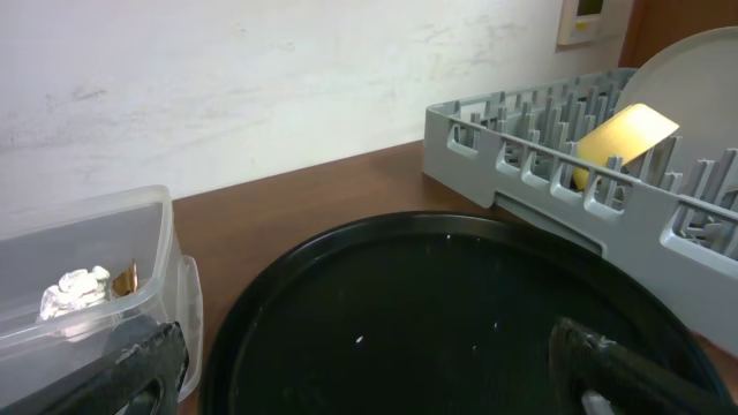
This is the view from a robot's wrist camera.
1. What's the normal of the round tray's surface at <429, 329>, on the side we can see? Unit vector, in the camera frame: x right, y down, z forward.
(-0.05, -0.86, -0.50)
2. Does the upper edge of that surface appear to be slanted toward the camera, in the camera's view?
no
